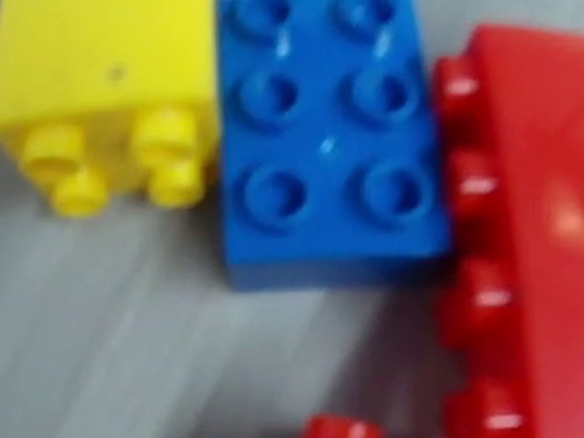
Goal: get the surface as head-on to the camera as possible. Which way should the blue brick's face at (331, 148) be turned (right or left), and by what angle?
turn it 3° left
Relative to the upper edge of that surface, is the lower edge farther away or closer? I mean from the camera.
closer
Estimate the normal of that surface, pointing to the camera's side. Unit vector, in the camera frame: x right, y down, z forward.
(0.00, -0.32, -0.95)
